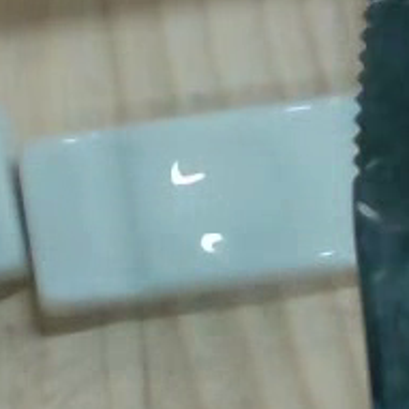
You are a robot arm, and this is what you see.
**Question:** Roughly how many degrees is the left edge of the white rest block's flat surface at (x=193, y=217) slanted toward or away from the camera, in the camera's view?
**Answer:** away by 1 degree

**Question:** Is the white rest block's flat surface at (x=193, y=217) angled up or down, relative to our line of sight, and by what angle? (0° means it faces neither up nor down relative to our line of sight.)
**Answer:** up by 3 degrees

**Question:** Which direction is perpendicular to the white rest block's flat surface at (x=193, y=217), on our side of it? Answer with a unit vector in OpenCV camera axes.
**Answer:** x=0.00, y=-0.06, z=-1.00

